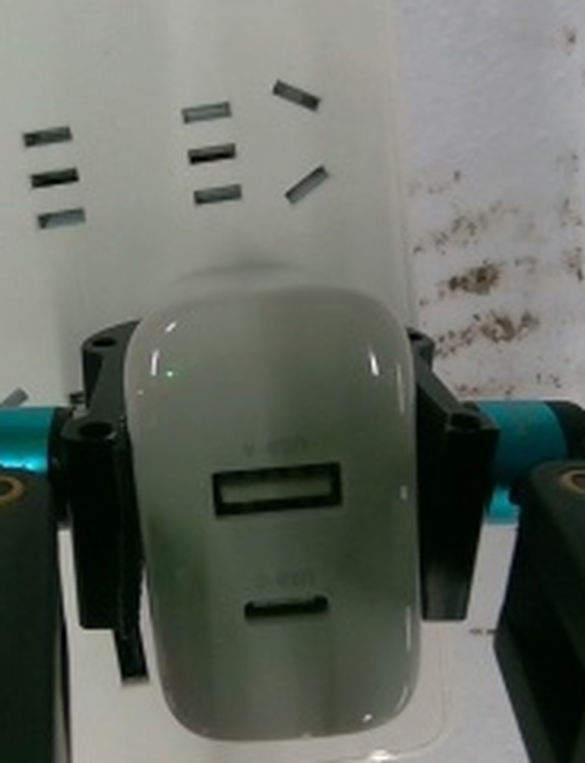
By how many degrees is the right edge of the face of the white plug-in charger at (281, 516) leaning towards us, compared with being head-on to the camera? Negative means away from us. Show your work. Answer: Normal (right, down, forward): [0.14, 0.14, -0.98]
Result: -7
